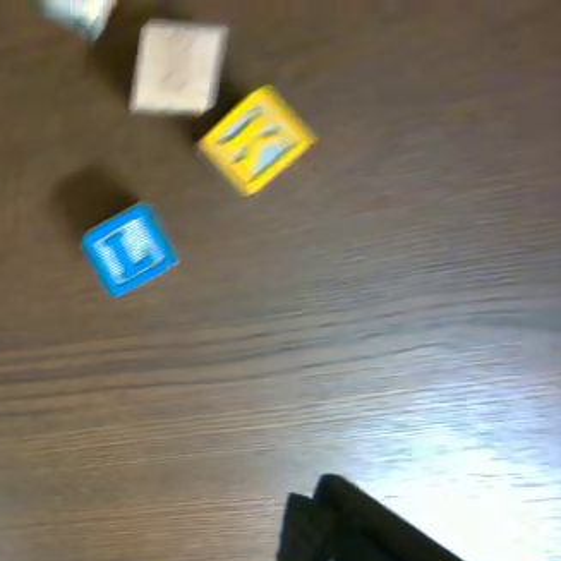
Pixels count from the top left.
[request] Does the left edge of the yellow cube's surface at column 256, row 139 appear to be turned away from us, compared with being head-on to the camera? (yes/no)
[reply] no
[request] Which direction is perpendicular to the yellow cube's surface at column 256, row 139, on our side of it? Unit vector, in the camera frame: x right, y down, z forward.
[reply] x=0.22, y=0.21, z=-0.95
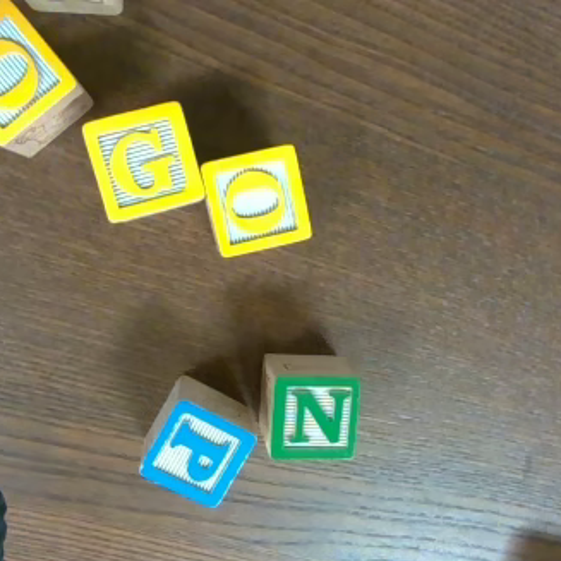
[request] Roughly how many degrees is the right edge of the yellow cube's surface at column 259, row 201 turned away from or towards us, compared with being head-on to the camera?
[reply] 7° away from us
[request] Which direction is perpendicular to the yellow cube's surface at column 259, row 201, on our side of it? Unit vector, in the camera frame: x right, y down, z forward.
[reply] x=0.16, y=0.11, z=-0.98
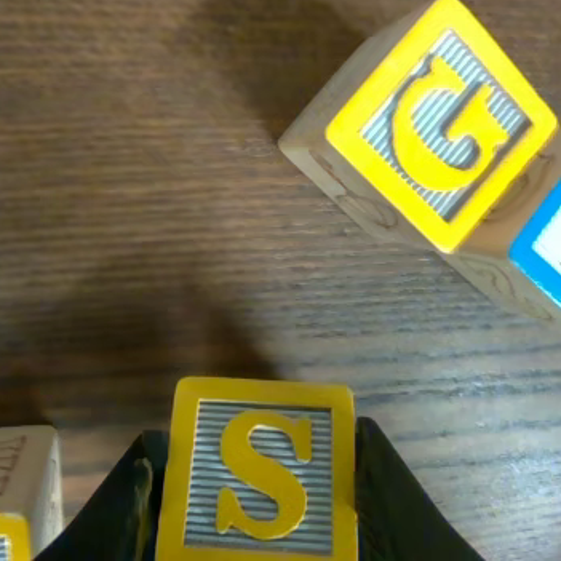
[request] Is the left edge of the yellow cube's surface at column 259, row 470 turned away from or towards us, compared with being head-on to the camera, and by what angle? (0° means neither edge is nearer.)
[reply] 3° towards us
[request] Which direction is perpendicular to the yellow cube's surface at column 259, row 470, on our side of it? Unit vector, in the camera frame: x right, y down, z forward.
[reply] x=0.08, y=-0.39, z=-0.92
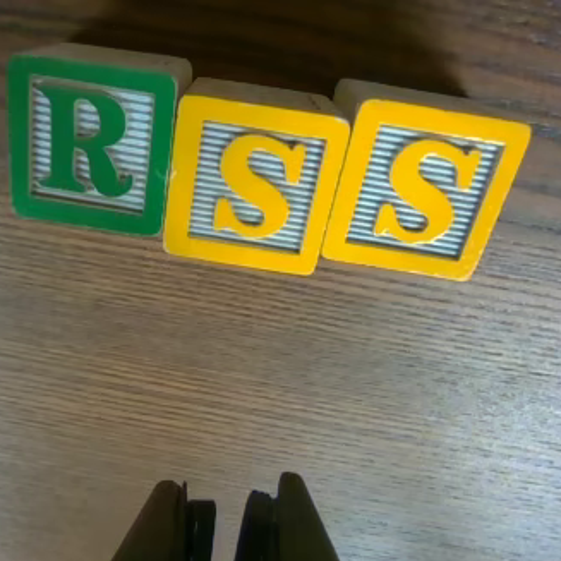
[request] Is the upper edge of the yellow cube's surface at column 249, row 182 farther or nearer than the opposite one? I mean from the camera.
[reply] nearer
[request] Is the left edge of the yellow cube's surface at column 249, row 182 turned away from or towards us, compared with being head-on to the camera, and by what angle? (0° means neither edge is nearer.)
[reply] 0°
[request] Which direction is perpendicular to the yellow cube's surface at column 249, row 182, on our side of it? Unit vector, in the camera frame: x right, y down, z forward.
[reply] x=0.05, y=0.44, z=-0.90
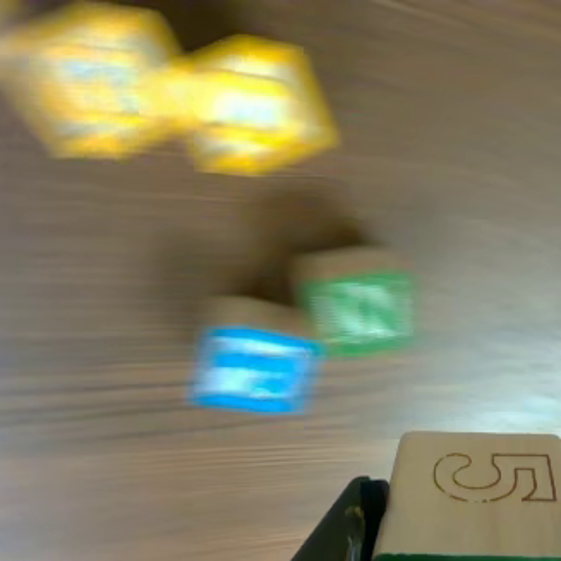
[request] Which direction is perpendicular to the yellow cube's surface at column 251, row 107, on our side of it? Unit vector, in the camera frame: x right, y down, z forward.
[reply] x=0.07, y=0.35, z=-0.94
